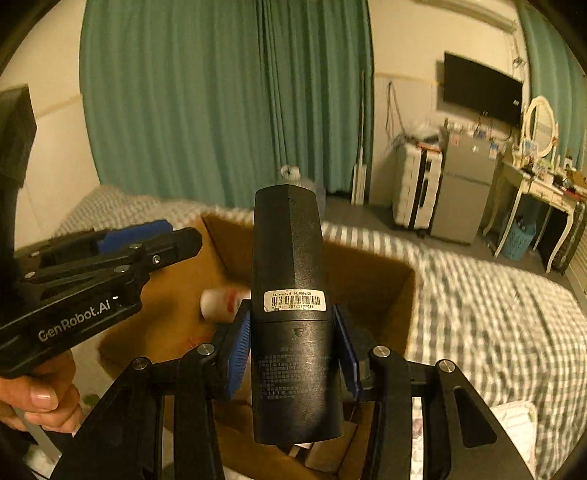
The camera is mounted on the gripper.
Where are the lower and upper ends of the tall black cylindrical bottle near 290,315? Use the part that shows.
301,443 and 281,184
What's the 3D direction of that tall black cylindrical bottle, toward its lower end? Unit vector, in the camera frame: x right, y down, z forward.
(0.08, 0.82, -0.56)
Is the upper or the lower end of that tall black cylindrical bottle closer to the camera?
lower
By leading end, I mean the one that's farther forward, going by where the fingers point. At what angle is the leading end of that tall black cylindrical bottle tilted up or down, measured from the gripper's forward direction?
43° up
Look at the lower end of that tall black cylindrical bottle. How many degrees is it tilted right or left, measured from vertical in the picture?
4° right
